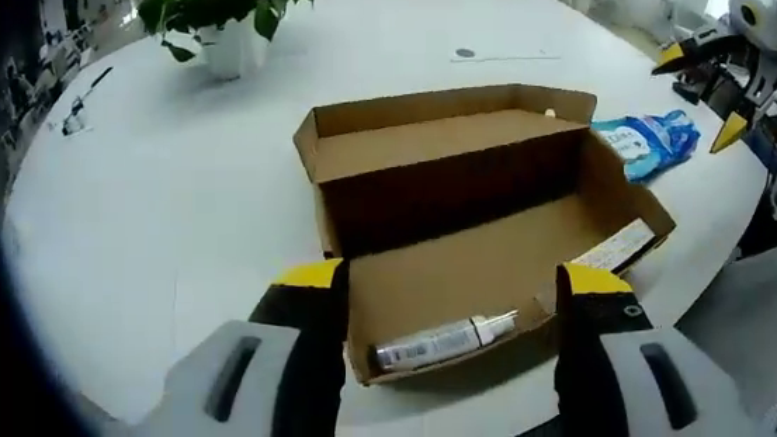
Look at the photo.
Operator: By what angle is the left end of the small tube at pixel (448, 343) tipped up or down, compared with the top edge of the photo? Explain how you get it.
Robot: Ends: left (374, 361); right (519, 317)
Result: down by 17°
